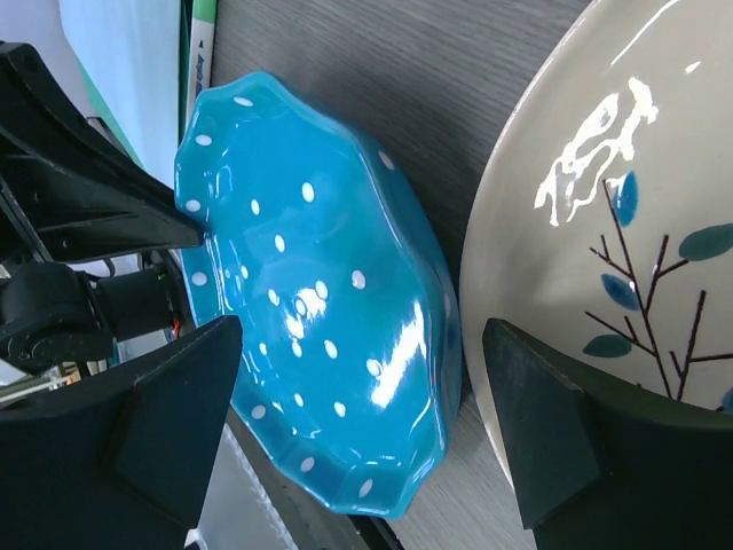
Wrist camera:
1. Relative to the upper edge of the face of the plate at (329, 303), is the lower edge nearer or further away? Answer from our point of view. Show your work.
Normal (right, down, forward): [-0.70, 0.28, -0.65]
Result: Further away.
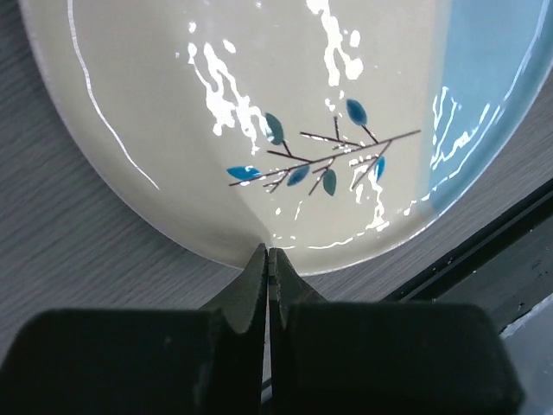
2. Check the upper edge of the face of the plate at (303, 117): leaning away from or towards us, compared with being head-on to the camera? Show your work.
Normal (right, down, forward): [0.35, 0.42, -0.84]
Result: Towards.
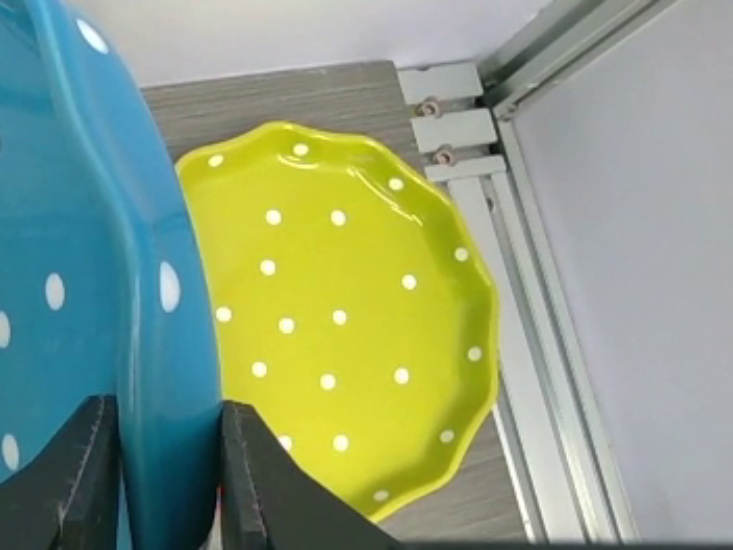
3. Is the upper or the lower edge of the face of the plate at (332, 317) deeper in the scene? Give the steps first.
Normal (right, down, forward): [0.41, -0.22, -0.89]
Result: Upper.
